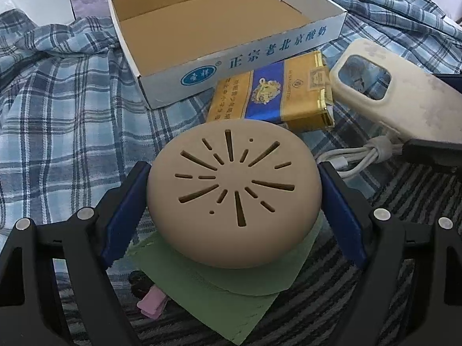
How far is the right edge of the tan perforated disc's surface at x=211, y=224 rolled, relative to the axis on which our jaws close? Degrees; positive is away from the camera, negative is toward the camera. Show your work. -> Normal (right, down, forward): x=0.00, y=-0.60, z=-0.80
Line between the fingertips: x=1.00, y=0.00, z=0.00
Result: 0
